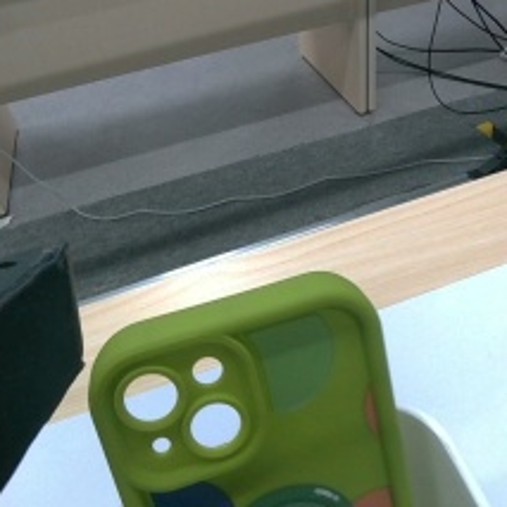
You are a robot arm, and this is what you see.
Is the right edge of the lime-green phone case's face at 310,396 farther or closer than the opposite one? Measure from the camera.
farther
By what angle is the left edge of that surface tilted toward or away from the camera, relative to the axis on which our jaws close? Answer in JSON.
{"direction": "toward", "degrees": 12}
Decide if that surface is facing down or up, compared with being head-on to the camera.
down
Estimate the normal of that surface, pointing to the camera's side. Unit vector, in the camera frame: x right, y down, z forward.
x=0.15, y=0.27, z=-0.95
